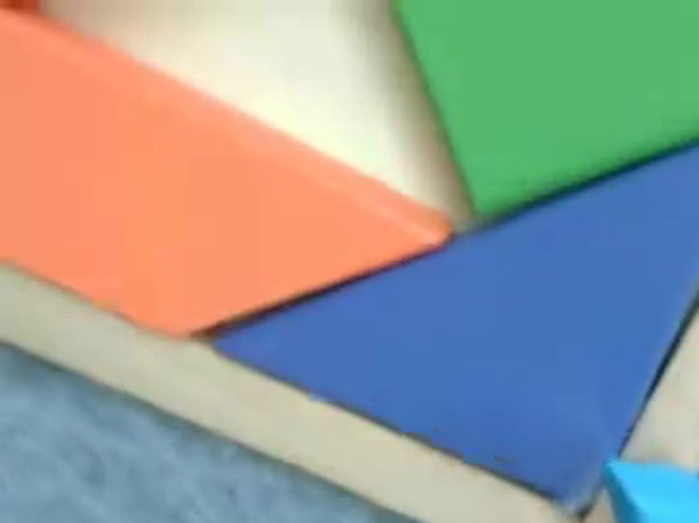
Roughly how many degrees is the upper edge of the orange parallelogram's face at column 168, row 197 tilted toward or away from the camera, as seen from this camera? 8° toward the camera
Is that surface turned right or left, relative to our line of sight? left
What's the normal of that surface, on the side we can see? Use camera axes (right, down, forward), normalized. [-0.34, 0.16, -0.93]
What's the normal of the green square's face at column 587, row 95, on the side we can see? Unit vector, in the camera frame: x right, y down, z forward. [-0.31, 0.23, -0.92]
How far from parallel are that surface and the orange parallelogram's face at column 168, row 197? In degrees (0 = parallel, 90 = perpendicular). 4°
